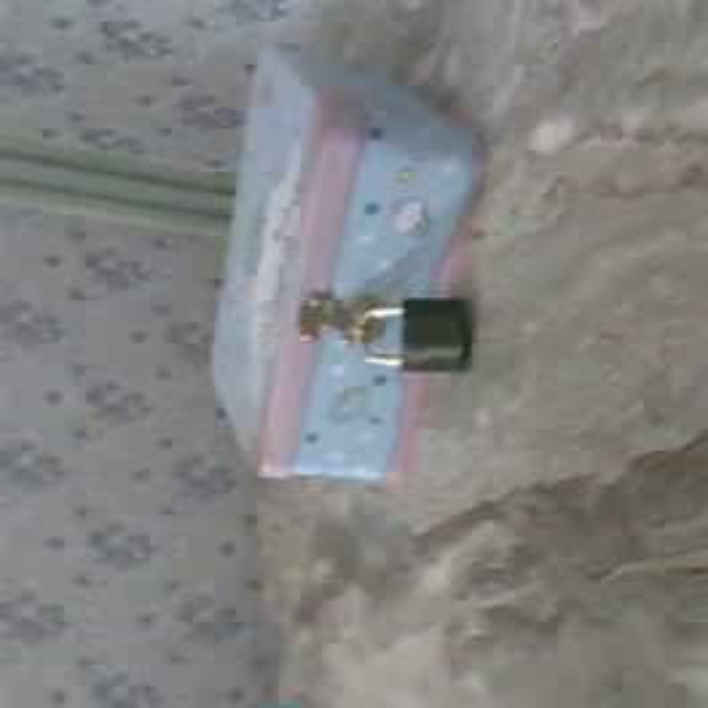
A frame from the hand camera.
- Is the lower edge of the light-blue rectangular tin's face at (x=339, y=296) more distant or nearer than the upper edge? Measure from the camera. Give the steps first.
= Normal (right, down, forward): x=0.30, y=0.39, z=-0.87
Result: More distant
